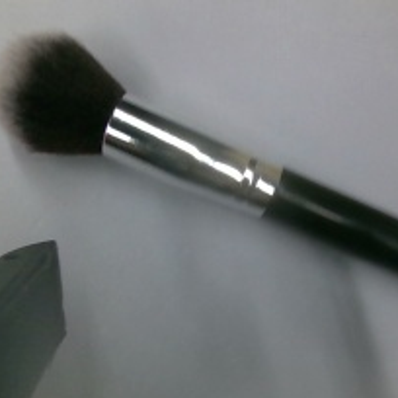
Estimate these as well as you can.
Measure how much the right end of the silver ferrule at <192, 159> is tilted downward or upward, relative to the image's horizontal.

23 deg down

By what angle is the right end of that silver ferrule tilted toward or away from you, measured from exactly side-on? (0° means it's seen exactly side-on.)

1 deg away

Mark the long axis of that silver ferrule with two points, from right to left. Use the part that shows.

<273, 194> and <108, 124>

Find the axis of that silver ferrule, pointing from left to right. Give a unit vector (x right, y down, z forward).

[0.92, 0.38, 0.06]

